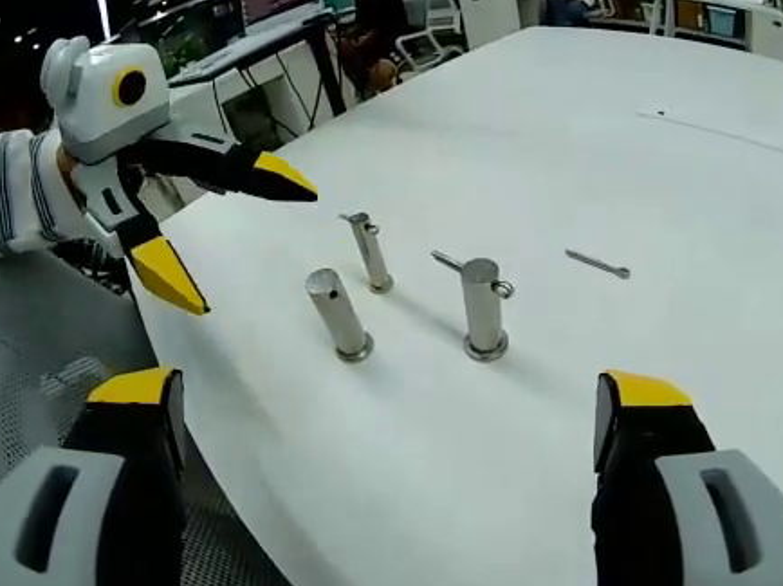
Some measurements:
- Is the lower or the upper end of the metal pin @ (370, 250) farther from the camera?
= Lower
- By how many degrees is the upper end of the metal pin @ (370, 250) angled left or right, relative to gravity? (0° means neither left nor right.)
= 0 deg
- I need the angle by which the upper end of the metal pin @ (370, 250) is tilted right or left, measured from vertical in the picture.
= Left by 18 deg
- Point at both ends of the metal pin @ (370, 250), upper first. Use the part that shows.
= (357, 209) and (383, 291)
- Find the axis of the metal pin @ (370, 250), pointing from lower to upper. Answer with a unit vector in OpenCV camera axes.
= [-0.21, -0.68, -0.70]
